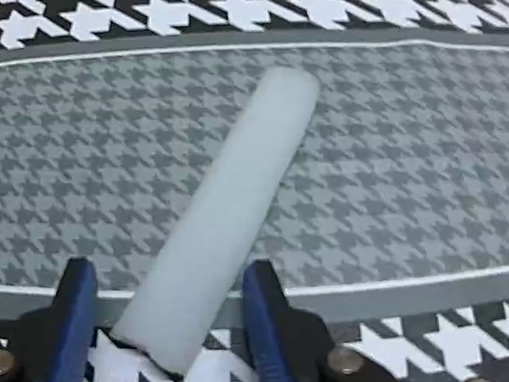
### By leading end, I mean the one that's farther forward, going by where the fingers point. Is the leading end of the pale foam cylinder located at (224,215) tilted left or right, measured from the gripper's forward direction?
right

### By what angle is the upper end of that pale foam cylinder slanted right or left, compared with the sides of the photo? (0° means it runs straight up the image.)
right by 28 degrees

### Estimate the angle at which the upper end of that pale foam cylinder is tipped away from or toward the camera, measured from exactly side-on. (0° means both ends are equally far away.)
away by 29 degrees

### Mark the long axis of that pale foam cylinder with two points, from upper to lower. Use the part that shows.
(298,68) and (145,359)

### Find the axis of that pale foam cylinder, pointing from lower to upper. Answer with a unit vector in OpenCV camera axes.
[0.38, -0.78, 0.49]

